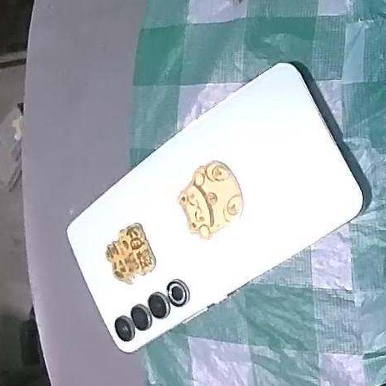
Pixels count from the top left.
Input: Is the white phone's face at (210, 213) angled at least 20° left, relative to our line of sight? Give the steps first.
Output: Normal (right, down, forward): x=-0.51, y=0.01, z=-0.86
Result: yes
